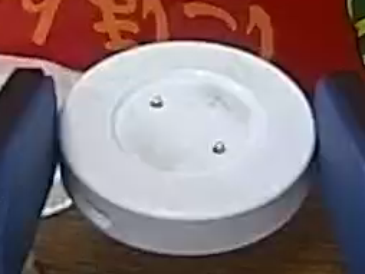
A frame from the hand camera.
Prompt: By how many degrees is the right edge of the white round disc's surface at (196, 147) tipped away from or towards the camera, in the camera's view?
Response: away from the camera by 1 degree

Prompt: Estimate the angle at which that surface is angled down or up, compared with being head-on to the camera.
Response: up by 41 degrees

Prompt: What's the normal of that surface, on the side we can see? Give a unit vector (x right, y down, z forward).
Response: [0.00, -0.67, -0.75]

